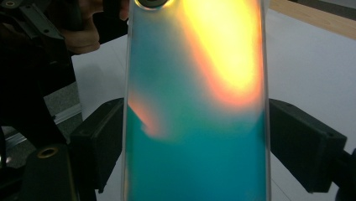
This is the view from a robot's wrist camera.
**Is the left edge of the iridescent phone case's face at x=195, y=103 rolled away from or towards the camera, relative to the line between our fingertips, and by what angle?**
away by 2 degrees

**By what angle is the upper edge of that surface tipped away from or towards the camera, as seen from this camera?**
away by 7 degrees

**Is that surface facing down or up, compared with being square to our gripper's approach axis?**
up

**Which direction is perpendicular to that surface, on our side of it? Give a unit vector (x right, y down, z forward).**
(-0.03, -0.13, -0.99)

